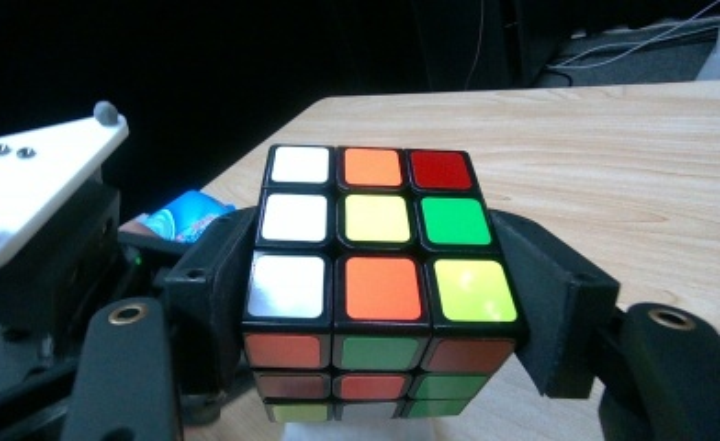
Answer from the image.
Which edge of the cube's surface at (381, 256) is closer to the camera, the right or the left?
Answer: The left edge.
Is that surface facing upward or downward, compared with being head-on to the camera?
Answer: Upward.
